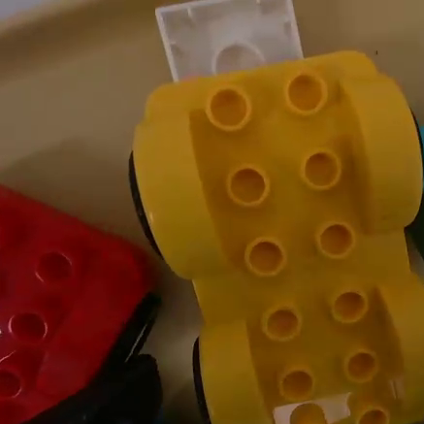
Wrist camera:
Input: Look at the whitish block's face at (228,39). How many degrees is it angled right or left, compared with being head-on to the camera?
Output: Left by 3 deg.
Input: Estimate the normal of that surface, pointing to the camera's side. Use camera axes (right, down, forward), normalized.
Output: [-0.10, 0.06, -0.99]
